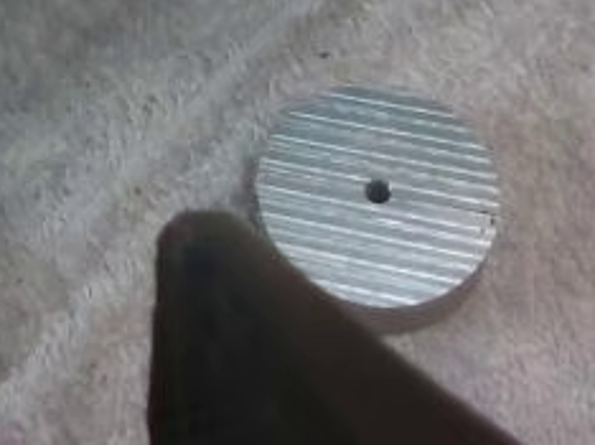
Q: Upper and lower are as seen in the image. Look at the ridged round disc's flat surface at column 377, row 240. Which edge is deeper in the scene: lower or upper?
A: The upper edge.
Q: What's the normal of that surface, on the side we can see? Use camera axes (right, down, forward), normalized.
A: (-0.03, -0.25, -0.97)
